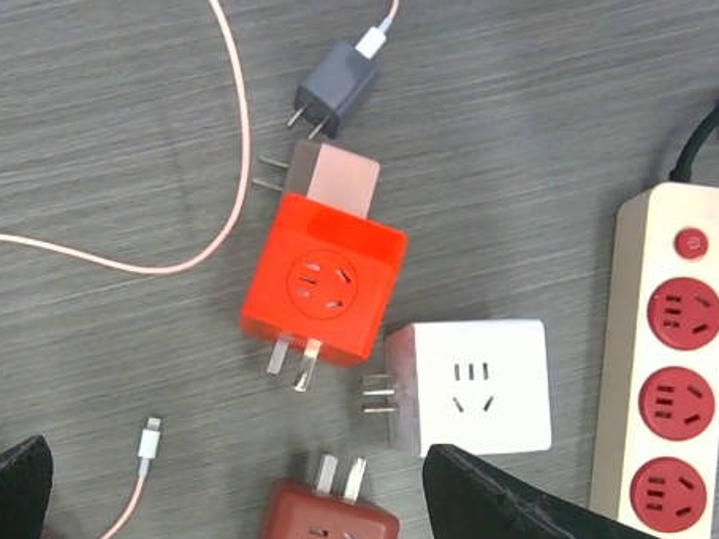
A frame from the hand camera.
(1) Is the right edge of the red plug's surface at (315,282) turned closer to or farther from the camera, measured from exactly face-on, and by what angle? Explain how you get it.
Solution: Normal (right, down, forward): x=0.19, y=-0.26, z=-0.95
Result: 7 deg farther from the camera
